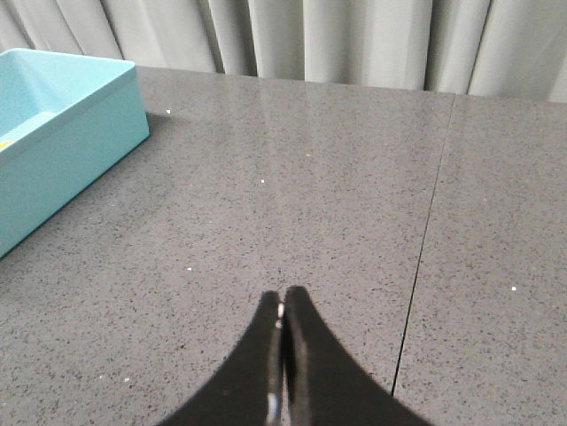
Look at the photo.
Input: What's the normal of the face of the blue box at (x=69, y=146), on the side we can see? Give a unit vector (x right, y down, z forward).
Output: x=0.91, y=0.29, z=-0.30
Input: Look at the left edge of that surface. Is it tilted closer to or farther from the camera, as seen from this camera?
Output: closer
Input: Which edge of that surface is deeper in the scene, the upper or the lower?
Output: the lower edge
